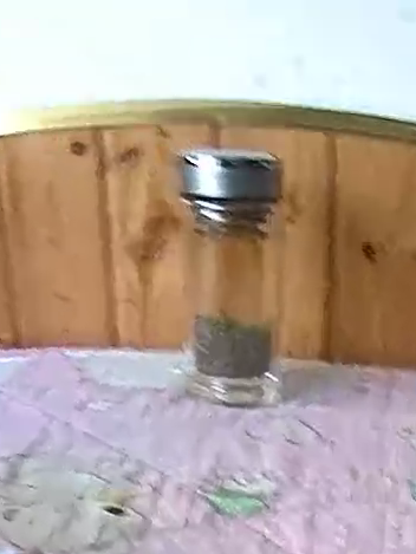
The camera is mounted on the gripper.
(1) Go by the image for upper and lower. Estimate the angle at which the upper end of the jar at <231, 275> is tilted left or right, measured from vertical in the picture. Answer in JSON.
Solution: {"direction": "left", "degrees": 4}
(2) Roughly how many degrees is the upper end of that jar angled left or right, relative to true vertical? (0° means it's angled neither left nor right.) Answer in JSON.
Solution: {"direction": "left", "degrees": 3}
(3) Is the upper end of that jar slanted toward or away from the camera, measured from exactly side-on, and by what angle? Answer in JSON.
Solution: {"direction": "toward", "degrees": 11}
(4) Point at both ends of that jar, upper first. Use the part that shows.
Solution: <220, 148> and <239, 405>
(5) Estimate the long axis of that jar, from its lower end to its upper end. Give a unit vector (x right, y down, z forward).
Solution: x=-0.05, y=-0.98, z=-0.19
